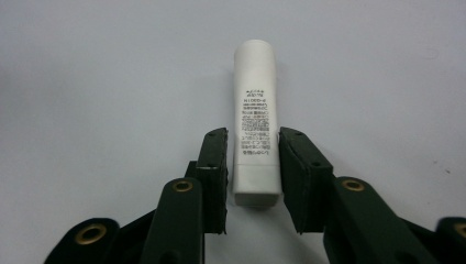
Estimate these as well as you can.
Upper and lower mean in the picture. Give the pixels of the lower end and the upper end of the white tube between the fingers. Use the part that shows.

(259,206) and (251,40)

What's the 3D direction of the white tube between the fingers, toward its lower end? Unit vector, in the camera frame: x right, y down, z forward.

[-0.01, 0.86, -0.51]

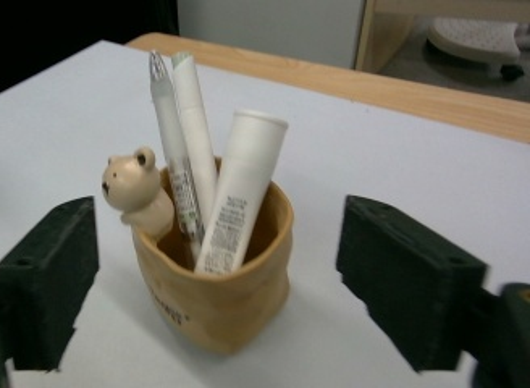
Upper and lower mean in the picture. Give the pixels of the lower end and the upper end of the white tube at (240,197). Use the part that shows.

(217,278) and (263,114)

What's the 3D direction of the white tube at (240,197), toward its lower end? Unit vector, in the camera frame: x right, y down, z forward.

[-0.27, 0.96, 0.01]

